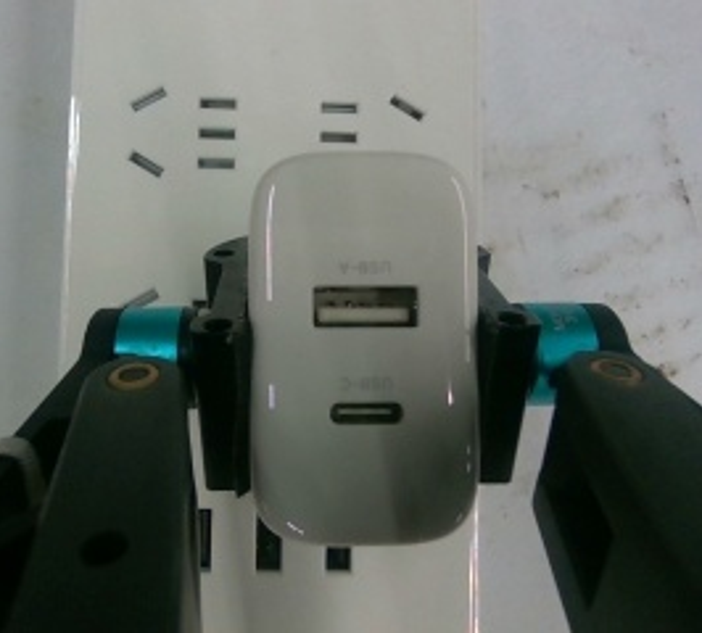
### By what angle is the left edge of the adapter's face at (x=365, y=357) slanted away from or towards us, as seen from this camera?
6 degrees towards

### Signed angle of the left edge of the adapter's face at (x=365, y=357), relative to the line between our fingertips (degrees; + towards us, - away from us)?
-2

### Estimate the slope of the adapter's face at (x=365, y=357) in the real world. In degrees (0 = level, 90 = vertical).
3 degrees

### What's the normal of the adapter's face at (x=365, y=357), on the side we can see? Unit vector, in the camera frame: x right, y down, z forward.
[0.08, -0.05, -1.00]

